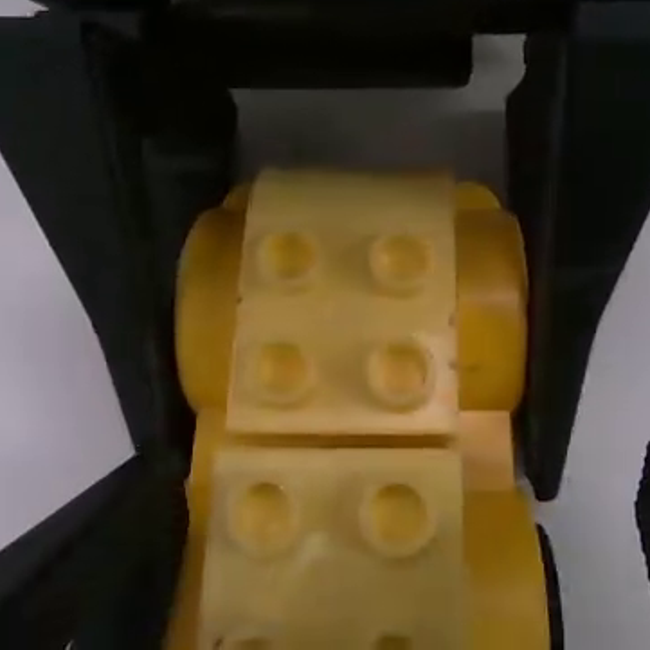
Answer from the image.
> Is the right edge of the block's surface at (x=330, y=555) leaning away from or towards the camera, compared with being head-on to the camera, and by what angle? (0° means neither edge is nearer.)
6° towards the camera
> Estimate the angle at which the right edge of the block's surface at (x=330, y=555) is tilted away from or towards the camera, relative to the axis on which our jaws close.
1° away from the camera
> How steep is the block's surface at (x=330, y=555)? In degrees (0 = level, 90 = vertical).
1°
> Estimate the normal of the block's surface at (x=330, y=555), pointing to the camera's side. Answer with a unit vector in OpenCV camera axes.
x=-0.11, y=-0.30, z=-0.95
